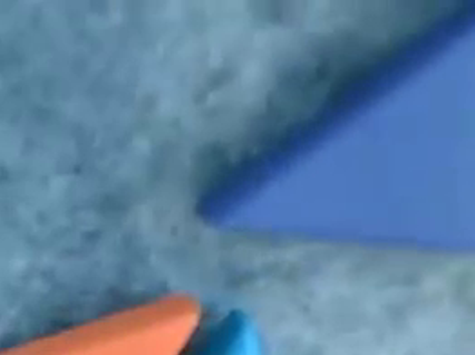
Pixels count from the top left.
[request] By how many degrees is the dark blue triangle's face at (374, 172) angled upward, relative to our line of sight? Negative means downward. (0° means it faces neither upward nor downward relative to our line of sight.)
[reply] -8
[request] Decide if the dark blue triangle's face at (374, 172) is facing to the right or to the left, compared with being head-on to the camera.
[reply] right
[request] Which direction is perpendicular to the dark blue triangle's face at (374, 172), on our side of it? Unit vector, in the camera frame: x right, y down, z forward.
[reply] (0.23, 0.12, -0.97)
